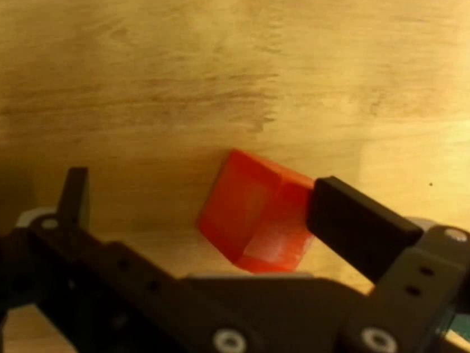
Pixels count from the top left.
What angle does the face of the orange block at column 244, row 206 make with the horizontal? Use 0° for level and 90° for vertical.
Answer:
71°
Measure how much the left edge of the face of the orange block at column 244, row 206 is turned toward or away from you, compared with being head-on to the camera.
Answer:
Away from me by 43°
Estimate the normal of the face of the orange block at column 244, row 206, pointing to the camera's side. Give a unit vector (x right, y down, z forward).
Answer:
(-0.69, -0.19, -0.70)
